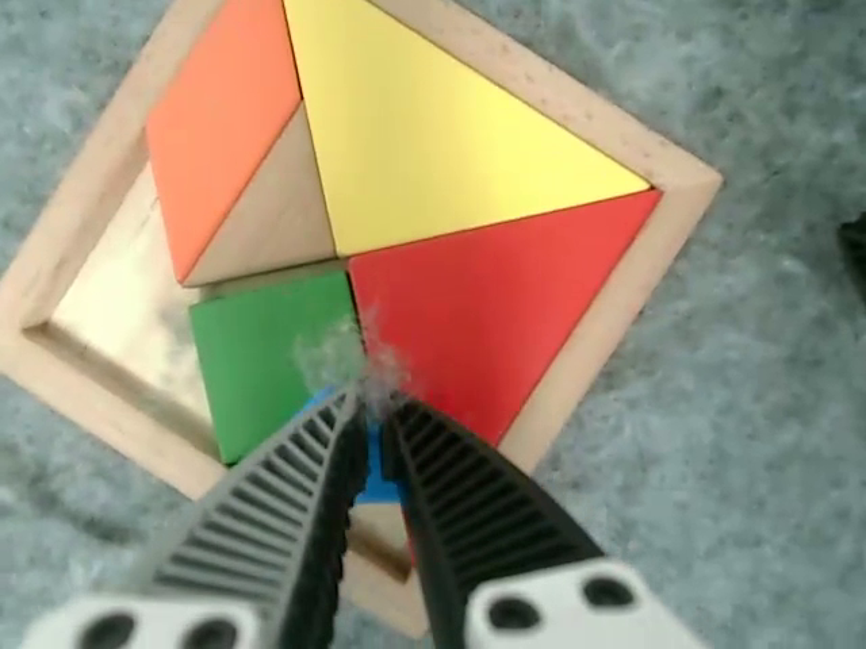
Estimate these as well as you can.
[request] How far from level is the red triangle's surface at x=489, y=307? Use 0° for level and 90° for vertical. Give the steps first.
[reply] Normal (right, down, forward): [-0.01, 0.00, -1.00]
Up: [-0.03, 0.00, -1.00]
Result: 1°
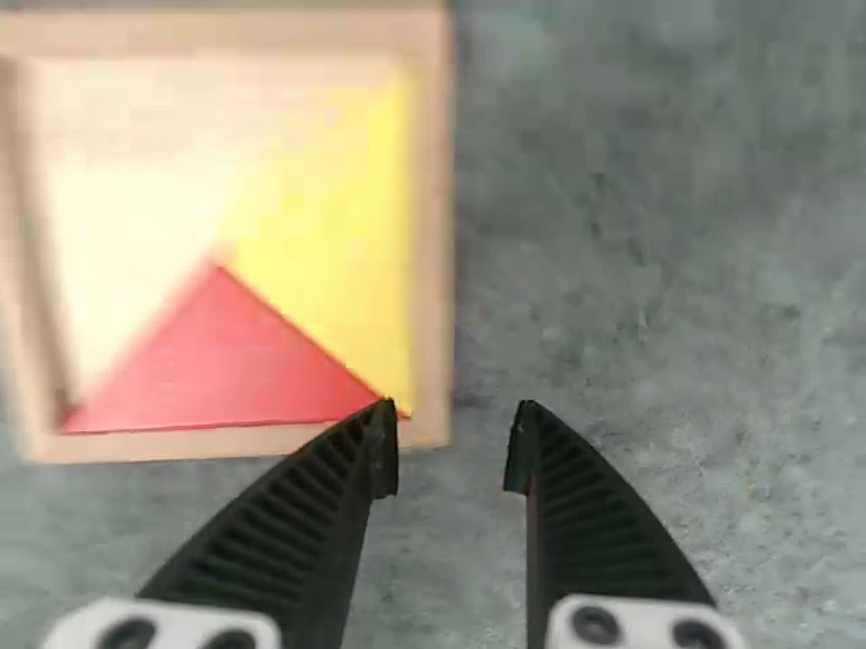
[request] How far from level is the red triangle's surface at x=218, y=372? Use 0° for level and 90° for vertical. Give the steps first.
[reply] Normal (right, down, forward): [0.03, 0.28, -0.96]
Up: [0.03, 0.28, -0.96]
Result: 0°
